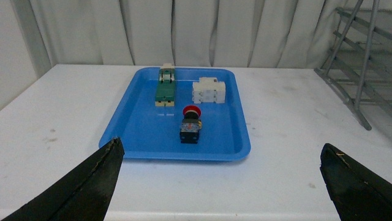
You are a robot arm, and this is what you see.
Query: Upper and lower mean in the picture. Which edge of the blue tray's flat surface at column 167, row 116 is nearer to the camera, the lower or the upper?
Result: The lower edge
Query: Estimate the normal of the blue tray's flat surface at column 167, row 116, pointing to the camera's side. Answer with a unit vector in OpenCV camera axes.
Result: x=0.01, y=-0.80, z=-0.60
